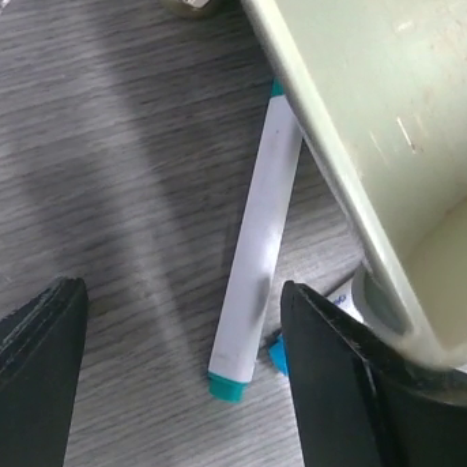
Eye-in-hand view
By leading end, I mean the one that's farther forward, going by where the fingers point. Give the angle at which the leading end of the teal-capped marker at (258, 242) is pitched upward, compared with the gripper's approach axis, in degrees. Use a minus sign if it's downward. 34
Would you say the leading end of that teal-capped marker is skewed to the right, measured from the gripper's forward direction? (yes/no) yes
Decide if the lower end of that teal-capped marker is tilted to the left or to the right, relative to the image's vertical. to the left
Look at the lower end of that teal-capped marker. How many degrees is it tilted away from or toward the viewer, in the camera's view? 6° toward the viewer
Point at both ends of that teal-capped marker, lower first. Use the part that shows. (223, 400) and (293, 83)
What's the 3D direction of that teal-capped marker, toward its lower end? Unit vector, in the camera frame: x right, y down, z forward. [-0.22, 0.97, -0.11]
